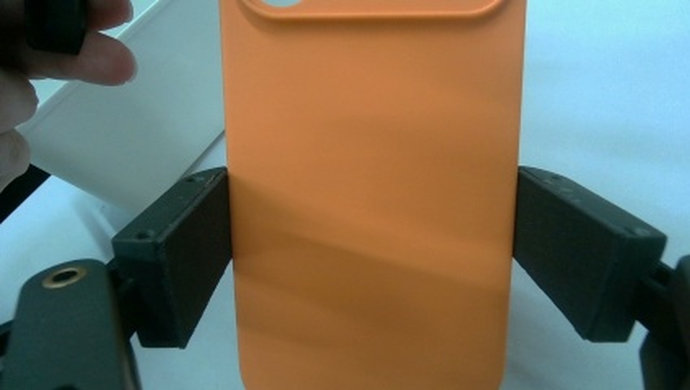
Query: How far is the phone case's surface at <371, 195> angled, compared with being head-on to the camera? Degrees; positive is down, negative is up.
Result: 8
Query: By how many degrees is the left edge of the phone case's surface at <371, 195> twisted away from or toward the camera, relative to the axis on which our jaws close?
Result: Away by 5 deg
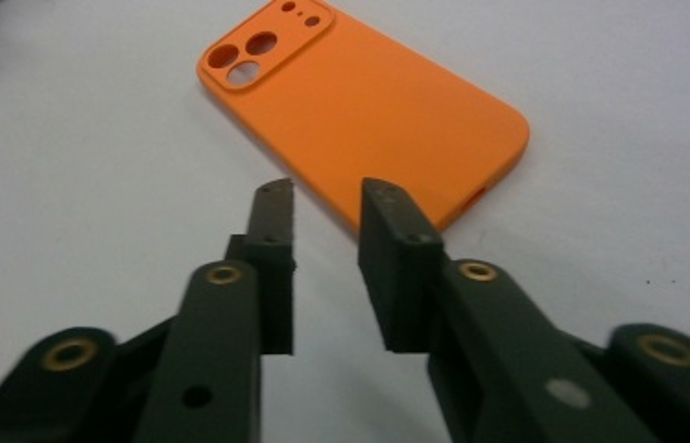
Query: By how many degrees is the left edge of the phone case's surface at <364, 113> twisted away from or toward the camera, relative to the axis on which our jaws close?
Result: Away by 15 deg
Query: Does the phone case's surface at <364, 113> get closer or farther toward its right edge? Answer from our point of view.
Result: Closer
